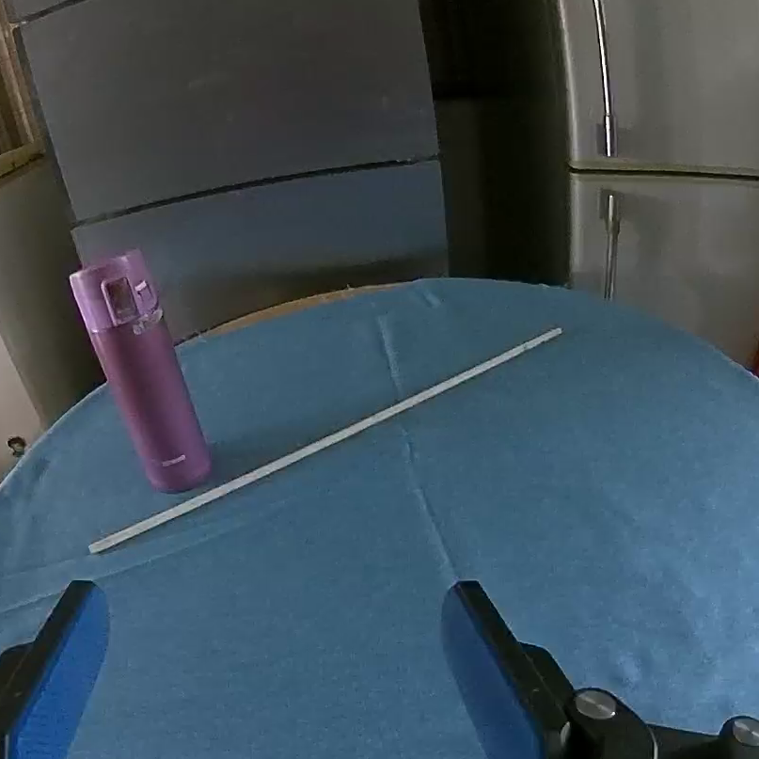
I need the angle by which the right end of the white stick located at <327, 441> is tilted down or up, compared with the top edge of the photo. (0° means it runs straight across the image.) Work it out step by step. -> Ends: right <562, 329>; left <90, 551>
Result: Up by 25 degrees.
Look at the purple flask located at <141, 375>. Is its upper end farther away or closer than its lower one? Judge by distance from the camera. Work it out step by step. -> Ends: upper <98, 262>; lower <188, 488>
Axis, lower to upper (right, down, forward): x=-0.09, y=-0.81, z=-0.58
Result: Closer.
